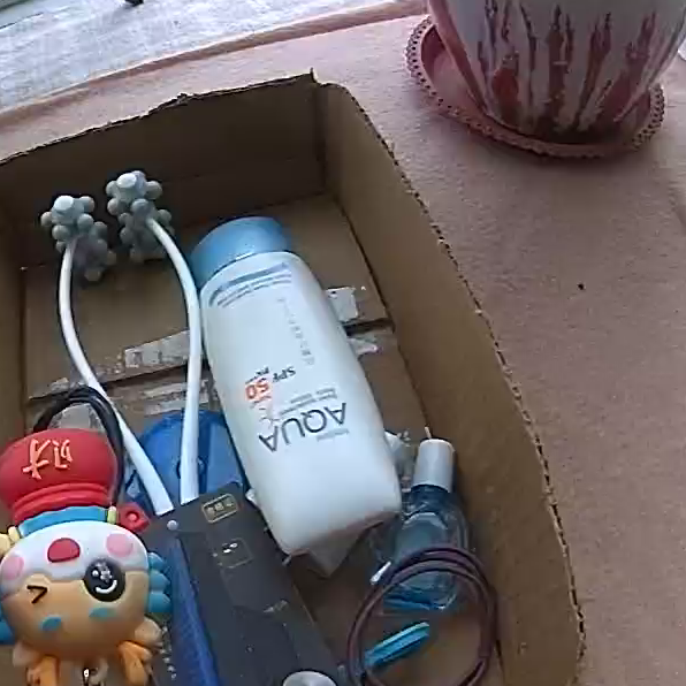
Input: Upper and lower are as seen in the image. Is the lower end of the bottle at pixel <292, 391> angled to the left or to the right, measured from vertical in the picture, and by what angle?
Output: 20° right.
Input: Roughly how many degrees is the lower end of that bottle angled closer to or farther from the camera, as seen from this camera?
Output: 41° closer.
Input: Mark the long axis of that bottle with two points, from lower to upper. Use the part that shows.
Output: <349, 562> and <227, 222>
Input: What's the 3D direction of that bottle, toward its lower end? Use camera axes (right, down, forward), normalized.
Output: (0.32, 0.69, -0.64)
